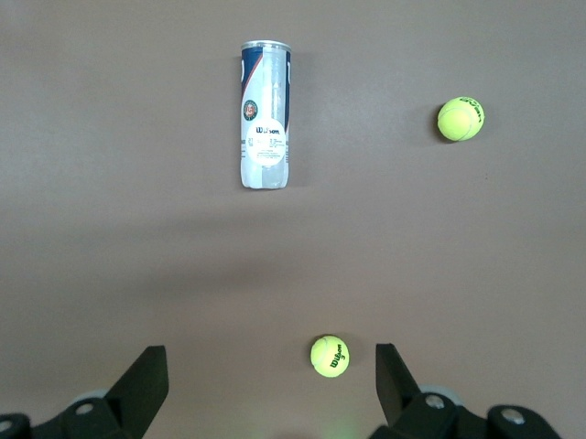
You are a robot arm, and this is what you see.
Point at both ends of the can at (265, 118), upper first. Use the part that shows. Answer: (265, 40) and (265, 188)
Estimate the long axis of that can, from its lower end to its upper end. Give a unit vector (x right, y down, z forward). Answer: x=0.01, y=-0.99, z=-0.14
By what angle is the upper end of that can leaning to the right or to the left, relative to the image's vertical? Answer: 0°.
